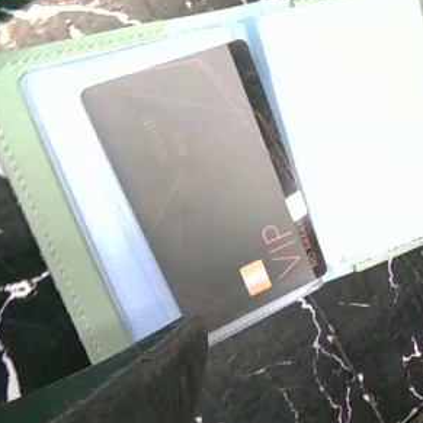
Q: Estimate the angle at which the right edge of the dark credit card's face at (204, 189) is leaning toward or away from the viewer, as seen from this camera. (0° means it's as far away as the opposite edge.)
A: 16 degrees away
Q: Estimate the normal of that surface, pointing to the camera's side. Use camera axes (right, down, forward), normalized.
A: x=0.28, y=0.09, z=-0.96
